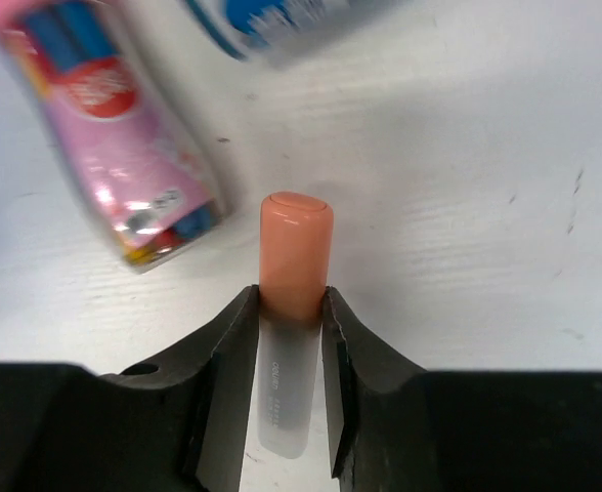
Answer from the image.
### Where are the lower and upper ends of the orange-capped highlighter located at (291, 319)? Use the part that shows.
(283, 457) and (298, 193)

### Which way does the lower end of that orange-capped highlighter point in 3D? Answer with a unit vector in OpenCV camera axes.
x=-0.06, y=0.90, z=0.42

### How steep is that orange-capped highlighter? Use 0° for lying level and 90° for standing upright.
6 degrees

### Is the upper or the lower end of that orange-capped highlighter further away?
Lower

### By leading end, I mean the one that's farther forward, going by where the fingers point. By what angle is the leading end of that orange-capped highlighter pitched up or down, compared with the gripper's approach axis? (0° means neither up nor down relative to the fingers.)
65 degrees up

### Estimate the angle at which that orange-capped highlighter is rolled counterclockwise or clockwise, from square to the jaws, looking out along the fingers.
4 degrees clockwise

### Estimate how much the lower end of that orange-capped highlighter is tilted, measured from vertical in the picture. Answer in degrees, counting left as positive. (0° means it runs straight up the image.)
3

